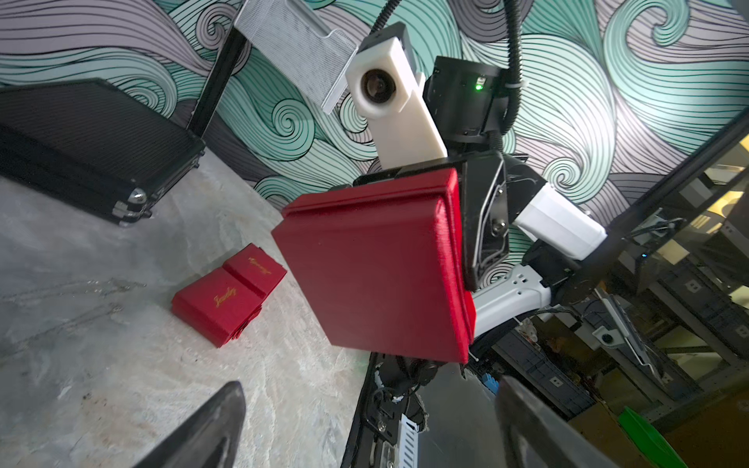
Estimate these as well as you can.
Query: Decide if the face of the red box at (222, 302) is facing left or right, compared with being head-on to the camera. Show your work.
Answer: Normal (right, down, forward): x=0.61, y=-0.73, z=-0.30
Result: Right
